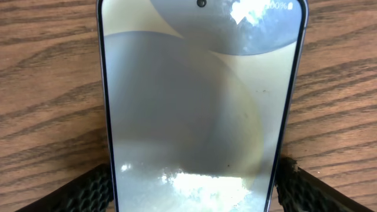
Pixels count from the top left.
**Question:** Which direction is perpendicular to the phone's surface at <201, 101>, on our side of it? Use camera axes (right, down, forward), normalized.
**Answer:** (-0.02, 0.31, -0.95)

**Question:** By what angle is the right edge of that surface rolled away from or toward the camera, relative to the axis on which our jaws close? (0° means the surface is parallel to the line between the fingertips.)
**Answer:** toward the camera by 1°

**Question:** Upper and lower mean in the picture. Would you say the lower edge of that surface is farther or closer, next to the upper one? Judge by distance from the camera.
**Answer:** farther

